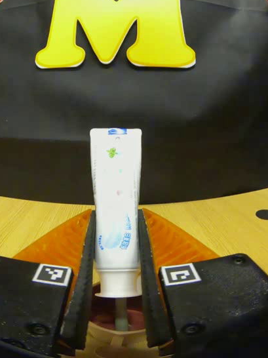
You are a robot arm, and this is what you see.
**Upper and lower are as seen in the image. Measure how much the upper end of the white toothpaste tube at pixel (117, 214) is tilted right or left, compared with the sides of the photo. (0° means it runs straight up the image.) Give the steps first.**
Ends: upper (116, 128); lower (119, 297)
Result: left by 1 degree

